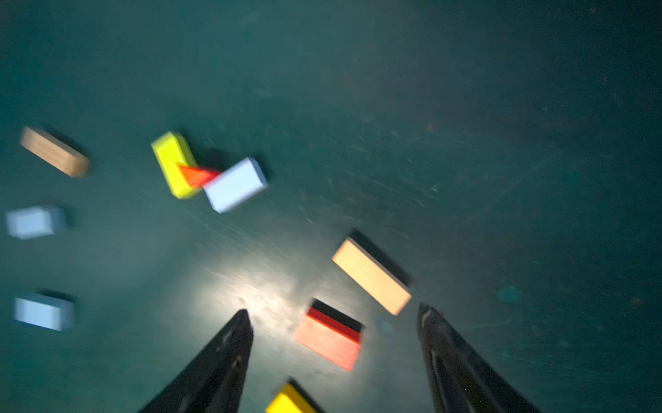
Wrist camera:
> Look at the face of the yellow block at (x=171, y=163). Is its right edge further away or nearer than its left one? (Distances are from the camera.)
Nearer
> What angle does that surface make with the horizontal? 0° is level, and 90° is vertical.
0°
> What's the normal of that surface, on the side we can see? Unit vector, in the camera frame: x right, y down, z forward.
(-0.18, 0.03, -0.98)
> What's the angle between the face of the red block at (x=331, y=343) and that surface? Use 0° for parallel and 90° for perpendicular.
1°
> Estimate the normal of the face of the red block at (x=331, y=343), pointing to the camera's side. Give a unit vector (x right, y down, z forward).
(-0.20, 0.04, -0.98)
